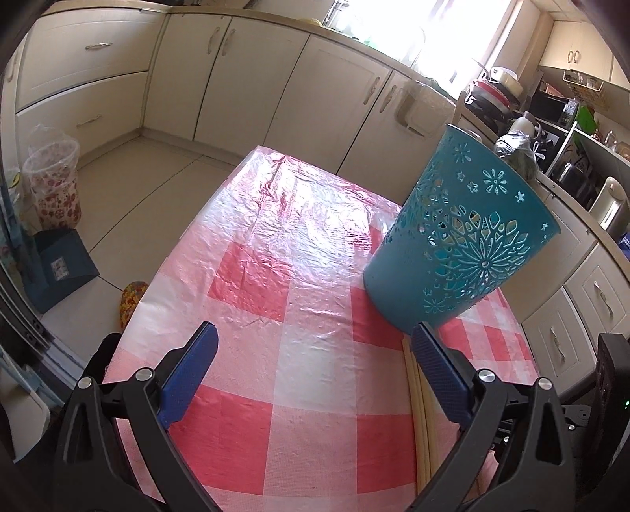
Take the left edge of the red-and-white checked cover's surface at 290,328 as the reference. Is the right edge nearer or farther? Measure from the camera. farther
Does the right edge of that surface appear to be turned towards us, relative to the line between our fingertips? no
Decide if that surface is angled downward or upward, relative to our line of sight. up
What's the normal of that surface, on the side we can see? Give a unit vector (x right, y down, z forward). x=0.43, y=-0.66, z=-0.62
